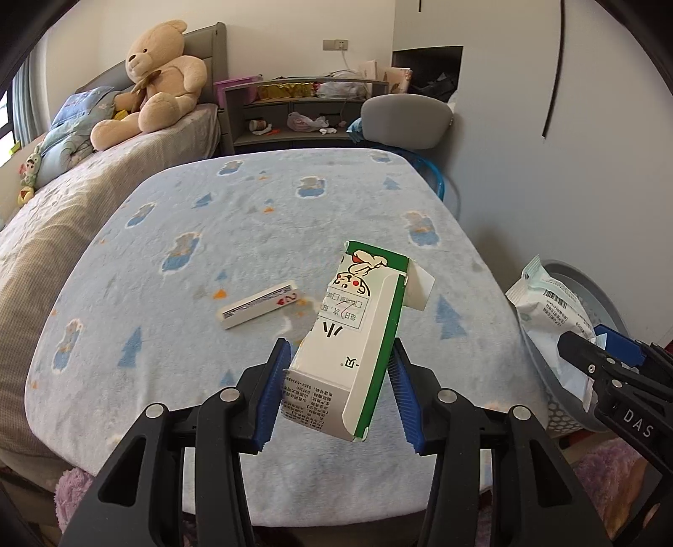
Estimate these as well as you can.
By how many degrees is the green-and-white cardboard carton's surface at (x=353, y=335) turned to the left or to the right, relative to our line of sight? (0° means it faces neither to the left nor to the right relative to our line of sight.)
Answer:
0 deg.
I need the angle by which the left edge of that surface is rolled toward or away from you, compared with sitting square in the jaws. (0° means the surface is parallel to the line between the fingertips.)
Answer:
4 deg away from me.
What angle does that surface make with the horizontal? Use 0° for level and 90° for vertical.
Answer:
7 deg.
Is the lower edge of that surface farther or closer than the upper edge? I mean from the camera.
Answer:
Closer.
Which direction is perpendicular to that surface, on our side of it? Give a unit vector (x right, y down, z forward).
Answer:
[-0.06, -0.63, -0.78]
